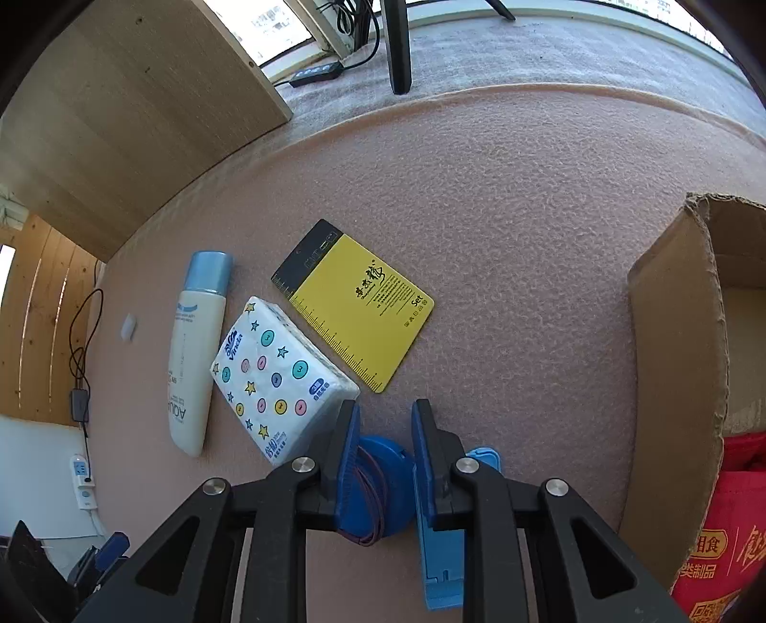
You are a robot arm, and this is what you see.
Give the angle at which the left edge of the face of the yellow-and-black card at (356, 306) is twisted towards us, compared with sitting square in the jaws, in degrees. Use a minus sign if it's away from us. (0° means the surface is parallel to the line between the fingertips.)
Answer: -22
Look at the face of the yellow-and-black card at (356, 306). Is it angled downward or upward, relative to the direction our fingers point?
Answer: upward
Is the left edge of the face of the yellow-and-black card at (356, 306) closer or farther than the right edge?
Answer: farther
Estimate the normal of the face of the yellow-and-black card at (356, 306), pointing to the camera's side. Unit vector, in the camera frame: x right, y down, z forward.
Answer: (-0.38, -0.24, -0.90)
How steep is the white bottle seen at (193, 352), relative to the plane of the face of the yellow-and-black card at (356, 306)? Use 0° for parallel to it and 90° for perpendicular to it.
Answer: 2 deg
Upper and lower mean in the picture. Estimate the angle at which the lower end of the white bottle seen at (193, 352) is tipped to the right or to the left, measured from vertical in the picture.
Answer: to the left by 7 deg
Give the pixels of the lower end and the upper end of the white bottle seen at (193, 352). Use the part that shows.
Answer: (187, 455) and (214, 250)
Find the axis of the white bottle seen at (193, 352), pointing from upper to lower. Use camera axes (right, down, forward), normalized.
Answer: (-0.14, 0.98, -0.16)
